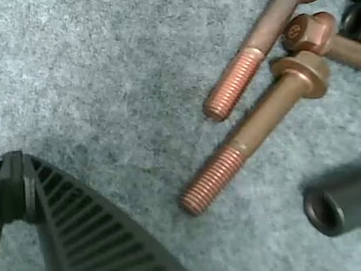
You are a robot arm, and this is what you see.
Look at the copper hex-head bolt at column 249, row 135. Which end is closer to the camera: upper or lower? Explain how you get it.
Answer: Ends: upper column 318, row 55; lower column 185, row 210
Axis, lower to upper (right, down, forward): [0.62, -0.72, 0.32]
Result: Lower
